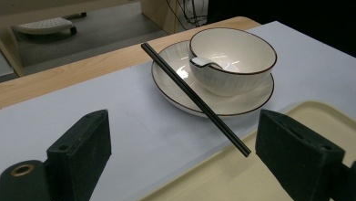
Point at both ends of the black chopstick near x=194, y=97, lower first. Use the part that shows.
x=249, y=154 and x=142, y=43
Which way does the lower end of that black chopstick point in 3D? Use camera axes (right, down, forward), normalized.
(0.55, 0.63, -0.55)
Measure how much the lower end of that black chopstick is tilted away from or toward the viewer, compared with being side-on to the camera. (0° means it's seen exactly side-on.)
35° toward
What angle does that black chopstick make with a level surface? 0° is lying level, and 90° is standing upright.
2°
